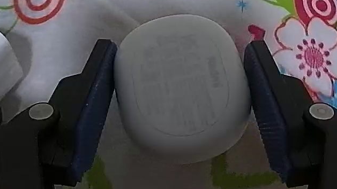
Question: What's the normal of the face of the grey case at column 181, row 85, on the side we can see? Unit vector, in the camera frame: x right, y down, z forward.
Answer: [-0.07, -0.26, -0.96]

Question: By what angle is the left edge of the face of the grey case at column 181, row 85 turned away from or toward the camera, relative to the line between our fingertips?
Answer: away by 3°

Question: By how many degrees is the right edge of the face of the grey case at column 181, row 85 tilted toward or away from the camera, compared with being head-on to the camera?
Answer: toward by 2°

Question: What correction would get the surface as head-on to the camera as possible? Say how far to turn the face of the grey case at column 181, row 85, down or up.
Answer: turn it down by 16°

